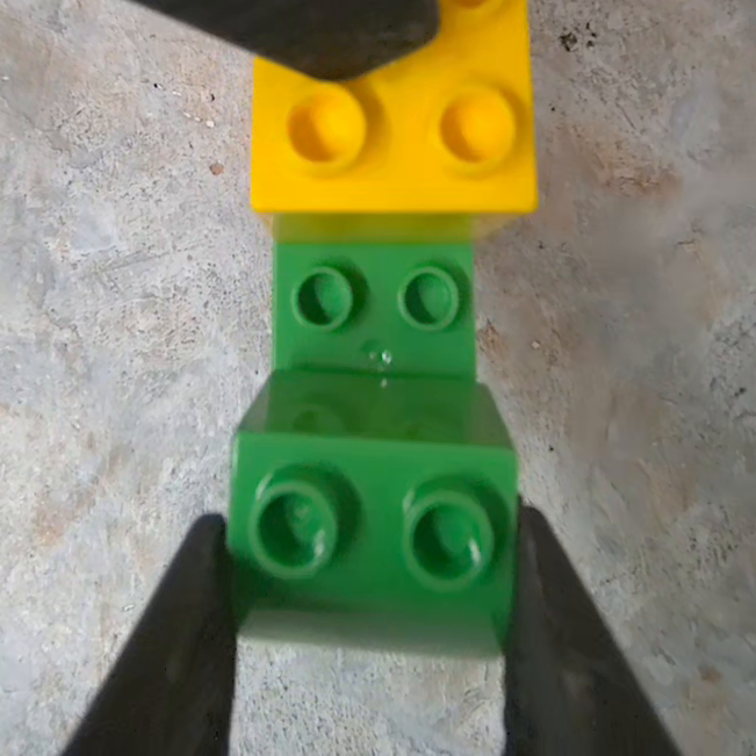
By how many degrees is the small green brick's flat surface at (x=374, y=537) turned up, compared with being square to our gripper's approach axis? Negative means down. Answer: 34
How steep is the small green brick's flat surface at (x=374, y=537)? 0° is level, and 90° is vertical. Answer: 9 deg
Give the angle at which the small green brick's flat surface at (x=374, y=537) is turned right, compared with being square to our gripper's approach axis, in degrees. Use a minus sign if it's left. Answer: -6
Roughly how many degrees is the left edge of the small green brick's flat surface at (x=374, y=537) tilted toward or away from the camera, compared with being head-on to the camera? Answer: 4 deg away from the camera
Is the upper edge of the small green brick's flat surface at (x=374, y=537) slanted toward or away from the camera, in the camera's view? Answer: toward the camera
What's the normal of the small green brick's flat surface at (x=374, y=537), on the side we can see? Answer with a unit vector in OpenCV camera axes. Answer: (-0.06, 0.19, -0.98)
